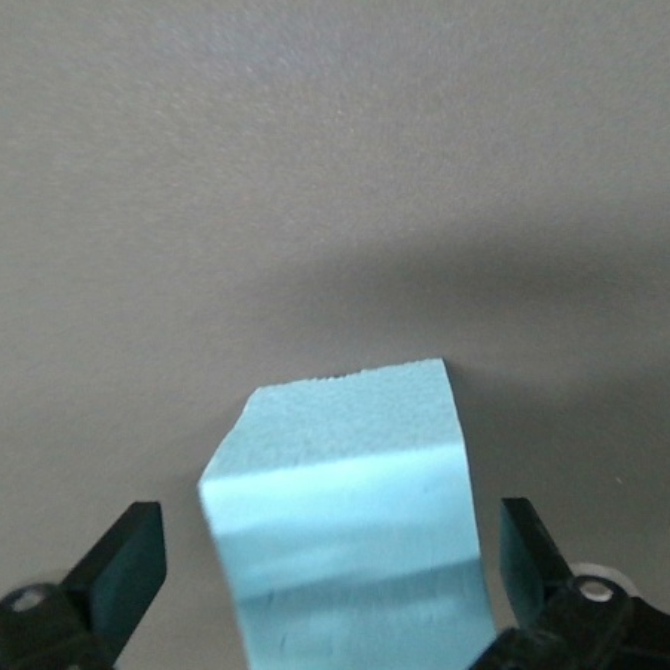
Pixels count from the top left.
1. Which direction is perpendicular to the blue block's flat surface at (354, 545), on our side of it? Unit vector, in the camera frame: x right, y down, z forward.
[-0.11, 0.21, -0.97]
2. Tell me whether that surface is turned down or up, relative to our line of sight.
Down
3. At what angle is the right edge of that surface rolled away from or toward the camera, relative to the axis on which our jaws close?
3° toward
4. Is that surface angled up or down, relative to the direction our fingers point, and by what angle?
6° down
